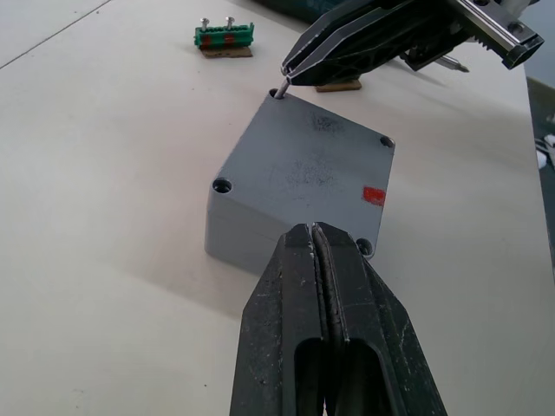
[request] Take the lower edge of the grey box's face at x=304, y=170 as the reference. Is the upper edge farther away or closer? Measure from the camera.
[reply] farther away
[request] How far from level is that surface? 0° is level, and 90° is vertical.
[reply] 2 degrees
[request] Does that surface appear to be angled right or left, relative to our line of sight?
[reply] right
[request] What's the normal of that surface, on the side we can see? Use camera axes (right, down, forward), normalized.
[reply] (0.22, -0.52, -0.82)
